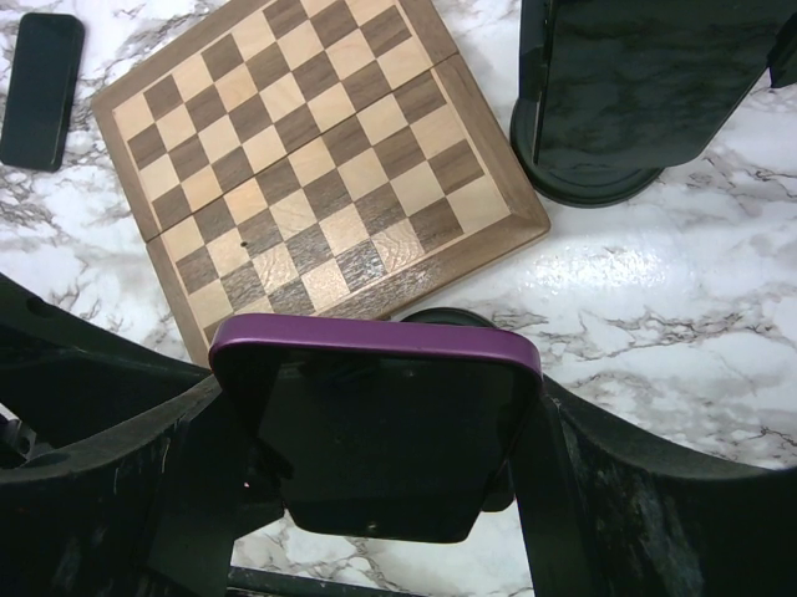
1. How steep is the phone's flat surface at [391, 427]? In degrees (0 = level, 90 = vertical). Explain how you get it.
Normal (right, down, forward): (-0.06, 0.74, -0.67)
Up: (-0.24, -0.04, -0.97)
Result: 51 degrees
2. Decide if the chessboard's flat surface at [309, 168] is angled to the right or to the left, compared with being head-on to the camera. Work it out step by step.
Normal (right, down, forward): (-0.24, -0.05, -0.97)
Result: To the left
